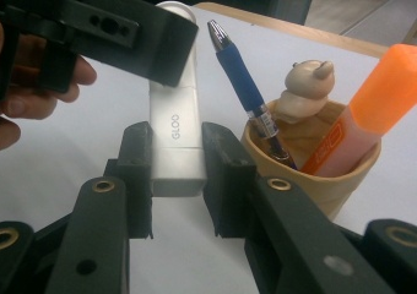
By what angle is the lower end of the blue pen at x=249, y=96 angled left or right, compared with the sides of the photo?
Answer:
right by 26 degrees
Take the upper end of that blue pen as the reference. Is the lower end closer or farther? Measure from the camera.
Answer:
farther
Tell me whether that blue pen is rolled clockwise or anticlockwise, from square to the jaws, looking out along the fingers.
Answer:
anticlockwise
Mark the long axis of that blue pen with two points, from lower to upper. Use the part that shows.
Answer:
x=286, y=172 and x=211, y=20
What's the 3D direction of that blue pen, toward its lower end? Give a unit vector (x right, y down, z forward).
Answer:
x=0.46, y=0.81, z=0.36
